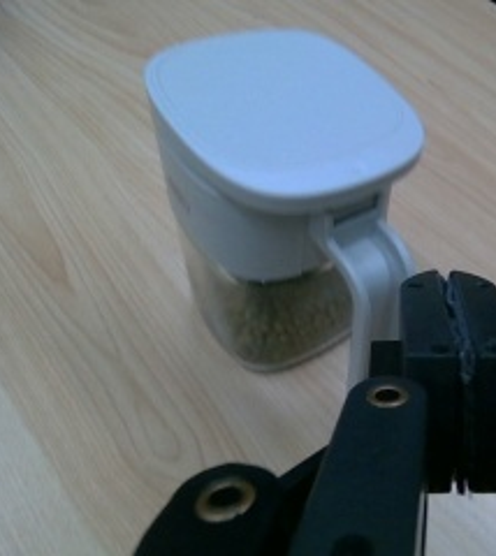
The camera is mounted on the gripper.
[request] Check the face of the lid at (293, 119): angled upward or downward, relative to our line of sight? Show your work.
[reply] Normal (right, down, forward): x=-0.04, y=-0.61, z=-0.79
Result: Upward.
